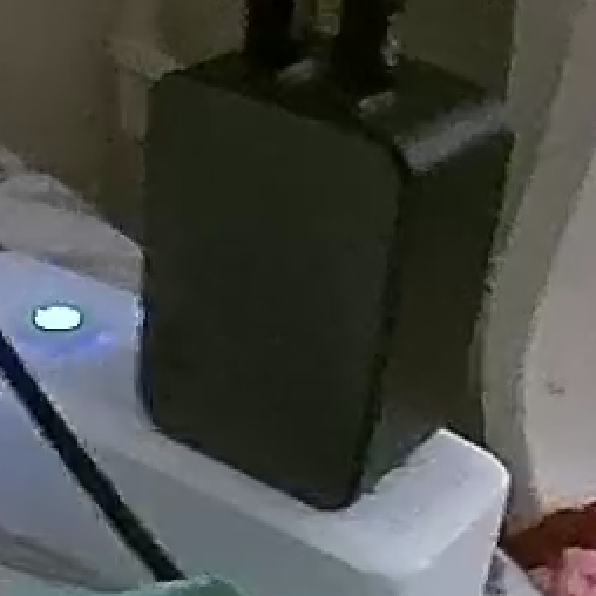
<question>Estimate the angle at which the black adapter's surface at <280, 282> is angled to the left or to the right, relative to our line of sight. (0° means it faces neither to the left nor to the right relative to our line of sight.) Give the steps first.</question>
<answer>Normal (right, down, forward): (-0.48, 0.36, -0.80)
Result: 31° to the left.</answer>
